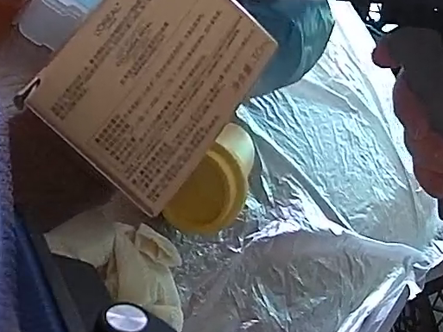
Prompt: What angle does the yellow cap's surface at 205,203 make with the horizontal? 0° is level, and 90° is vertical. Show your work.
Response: Normal (right, down, forward): (-0.02, 0.46, -0.89)
Up: (0.68, -0.41, -0.60)
Result: 71 degrees.

